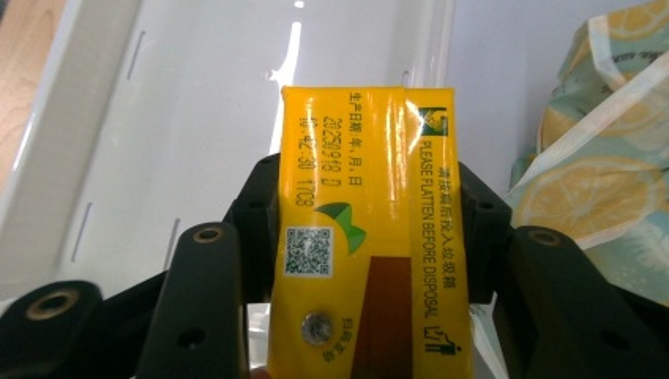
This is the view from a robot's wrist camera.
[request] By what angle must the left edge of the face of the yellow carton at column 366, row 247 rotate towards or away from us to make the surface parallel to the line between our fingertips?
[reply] Turn it 2 degrees towards us.
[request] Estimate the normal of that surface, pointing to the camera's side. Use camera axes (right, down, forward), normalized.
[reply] (-0.03, -0.29, -0.96)
